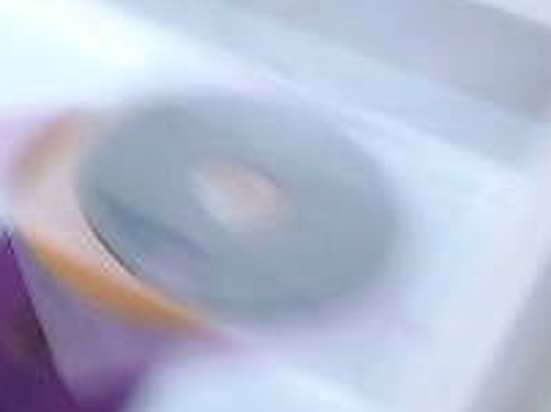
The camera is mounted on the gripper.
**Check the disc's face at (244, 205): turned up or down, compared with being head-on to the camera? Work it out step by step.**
Normal (right, down, forward): [0.20, -0.70, -0.68]
Result: up

